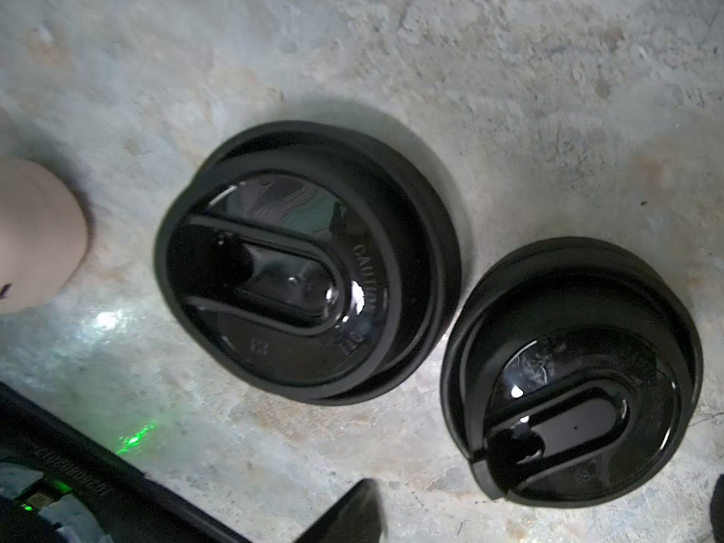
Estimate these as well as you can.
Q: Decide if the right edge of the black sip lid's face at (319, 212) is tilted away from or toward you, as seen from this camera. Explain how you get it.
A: Normal (right, down, forward): x=-0.45, y=0.21, z=-0.87
Result: Toward.
